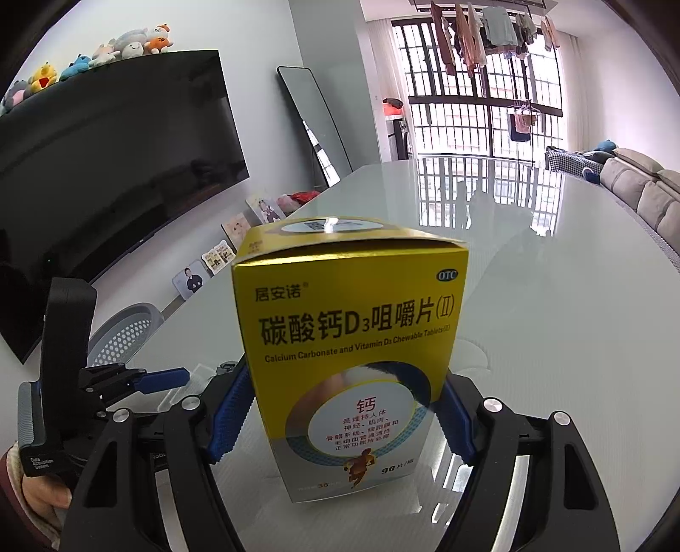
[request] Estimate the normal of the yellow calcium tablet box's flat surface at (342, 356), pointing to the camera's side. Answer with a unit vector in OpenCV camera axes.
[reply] [0.21, 0.31, -0.93]
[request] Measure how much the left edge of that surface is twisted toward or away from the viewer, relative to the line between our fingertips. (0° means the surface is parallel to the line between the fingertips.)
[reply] 12 degrees toward.
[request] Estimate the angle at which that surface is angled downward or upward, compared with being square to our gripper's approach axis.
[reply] 6 degrees down.
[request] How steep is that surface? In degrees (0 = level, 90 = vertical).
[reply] 77 degrees.
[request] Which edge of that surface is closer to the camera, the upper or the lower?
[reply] Upper.
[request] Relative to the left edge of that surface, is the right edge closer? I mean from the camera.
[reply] No.
